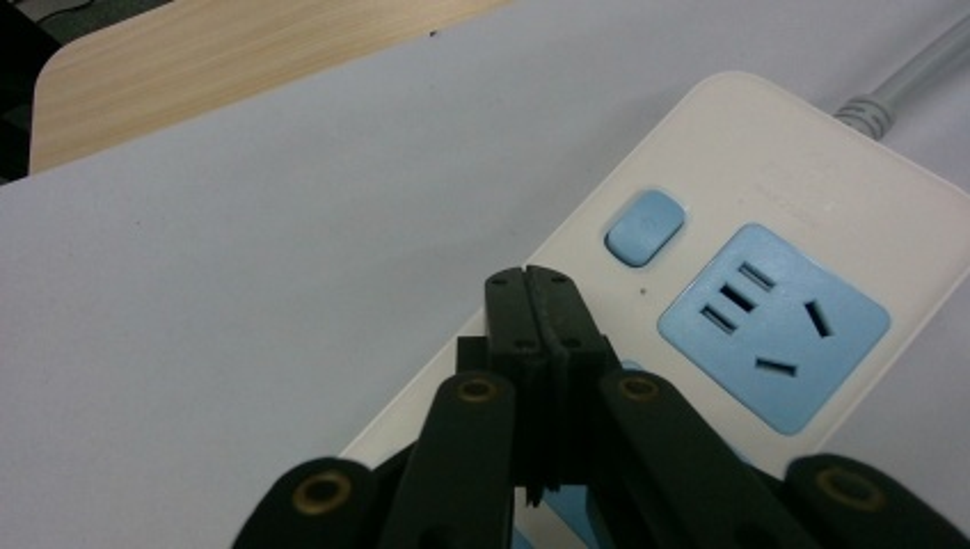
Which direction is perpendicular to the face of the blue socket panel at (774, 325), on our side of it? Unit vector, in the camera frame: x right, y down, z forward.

[-0.17, -0.30, -0.94]

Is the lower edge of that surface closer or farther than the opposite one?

Closer.

